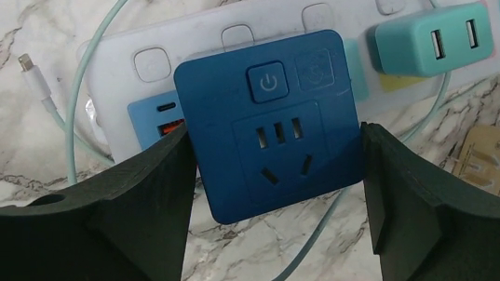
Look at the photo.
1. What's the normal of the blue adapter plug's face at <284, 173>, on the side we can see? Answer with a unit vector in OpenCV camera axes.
[0.08, 0.21, -0.98]
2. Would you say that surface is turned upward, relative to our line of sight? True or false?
false
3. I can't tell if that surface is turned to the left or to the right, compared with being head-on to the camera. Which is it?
right
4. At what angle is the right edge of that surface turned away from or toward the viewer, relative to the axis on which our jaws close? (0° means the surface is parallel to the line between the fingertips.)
12 deg away
